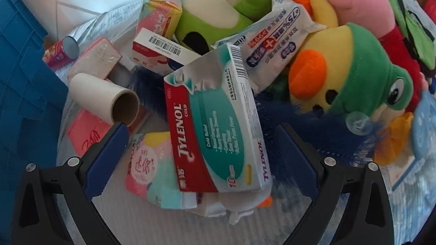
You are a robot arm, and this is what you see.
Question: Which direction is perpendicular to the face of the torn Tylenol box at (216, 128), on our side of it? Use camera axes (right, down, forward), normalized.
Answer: (-0.49, -0.03, -0.87)

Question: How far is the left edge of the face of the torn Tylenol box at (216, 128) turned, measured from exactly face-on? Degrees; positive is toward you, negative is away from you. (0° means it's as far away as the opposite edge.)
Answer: -30

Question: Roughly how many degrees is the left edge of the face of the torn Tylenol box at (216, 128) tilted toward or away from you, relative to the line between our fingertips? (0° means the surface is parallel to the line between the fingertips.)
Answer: Away by 35°

